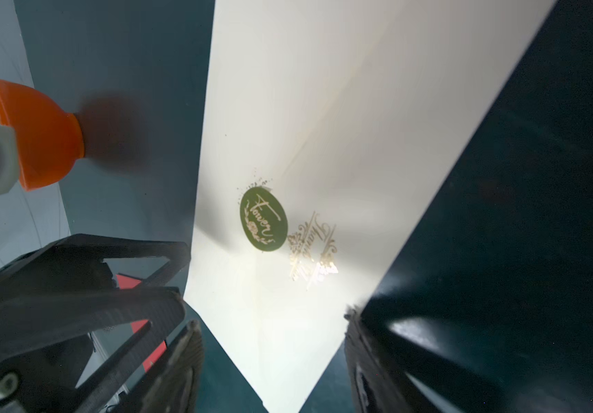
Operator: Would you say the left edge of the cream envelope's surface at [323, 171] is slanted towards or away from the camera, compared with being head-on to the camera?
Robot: away
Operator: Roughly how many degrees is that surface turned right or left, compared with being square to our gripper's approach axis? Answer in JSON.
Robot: {"direction": "left", "degrees": 40}
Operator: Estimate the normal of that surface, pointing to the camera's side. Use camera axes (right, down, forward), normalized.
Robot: [-0.54, 0.23, -0.81]
